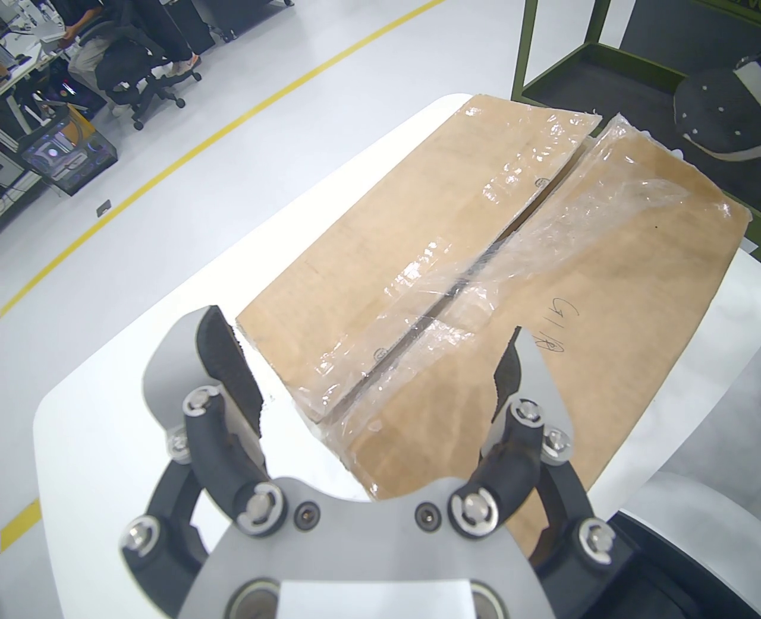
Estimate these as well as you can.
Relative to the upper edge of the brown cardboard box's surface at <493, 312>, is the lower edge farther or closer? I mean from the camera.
closer
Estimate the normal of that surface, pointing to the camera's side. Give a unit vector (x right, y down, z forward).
[-0.15, -0.40, -0.90]
